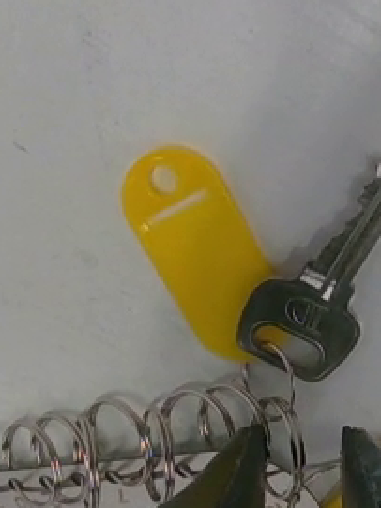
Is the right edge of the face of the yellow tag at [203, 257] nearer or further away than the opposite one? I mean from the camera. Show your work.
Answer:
Normal (right, down, forward): [-0.34, 0.35, -0.87]
Result: nearer
